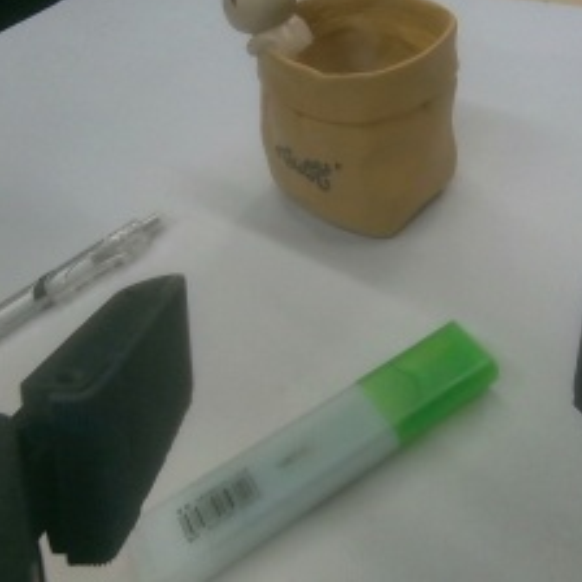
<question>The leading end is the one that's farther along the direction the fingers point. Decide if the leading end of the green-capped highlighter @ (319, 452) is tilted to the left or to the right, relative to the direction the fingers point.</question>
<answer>to the right</answer>
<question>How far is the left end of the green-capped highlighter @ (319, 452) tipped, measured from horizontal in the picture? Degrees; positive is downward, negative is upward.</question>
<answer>33</answer>
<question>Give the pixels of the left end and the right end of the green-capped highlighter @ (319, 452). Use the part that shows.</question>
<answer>(135, 573) and (482, 344)</answer>
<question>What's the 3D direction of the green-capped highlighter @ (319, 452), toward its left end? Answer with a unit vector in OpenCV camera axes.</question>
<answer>(-0.86, 0.48, -0.18)</answer>
